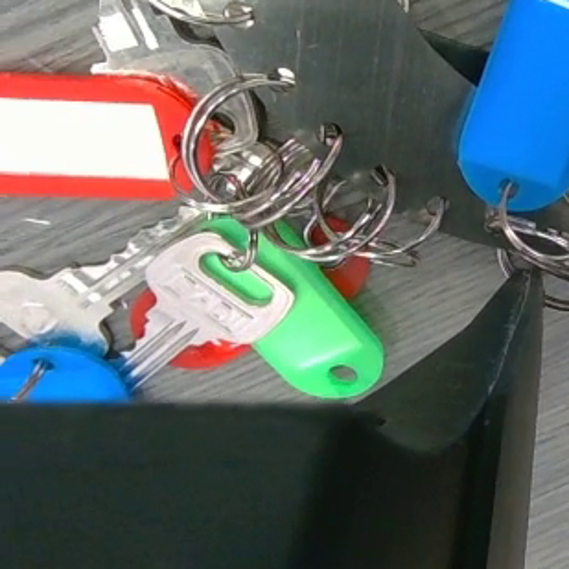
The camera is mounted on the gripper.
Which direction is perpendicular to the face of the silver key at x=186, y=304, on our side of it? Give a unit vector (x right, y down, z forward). (-0.20, 0.59, -0.78)
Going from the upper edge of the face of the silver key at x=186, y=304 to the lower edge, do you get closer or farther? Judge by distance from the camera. Farther.
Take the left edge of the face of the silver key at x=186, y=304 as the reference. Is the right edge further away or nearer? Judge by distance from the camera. Nearer.
